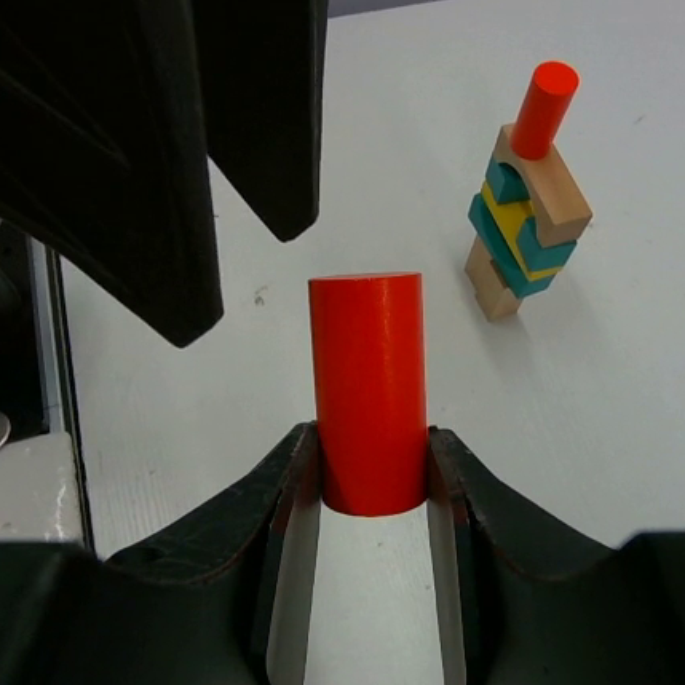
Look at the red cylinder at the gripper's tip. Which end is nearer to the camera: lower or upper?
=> Upper.
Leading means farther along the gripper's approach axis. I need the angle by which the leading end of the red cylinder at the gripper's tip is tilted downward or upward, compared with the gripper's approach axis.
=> 48° up.
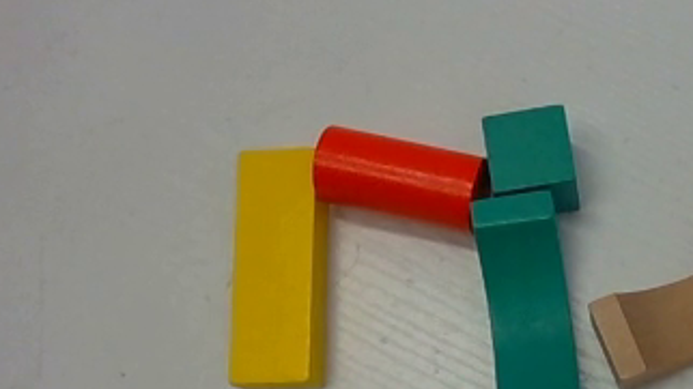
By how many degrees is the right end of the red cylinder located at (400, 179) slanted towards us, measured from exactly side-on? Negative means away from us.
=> 20
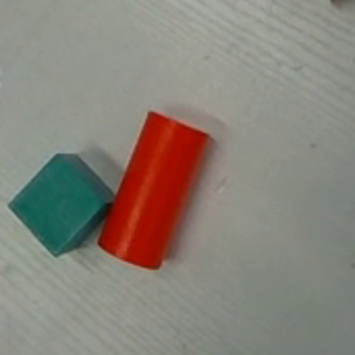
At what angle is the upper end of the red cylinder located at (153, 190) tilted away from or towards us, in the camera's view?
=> 6° towards.
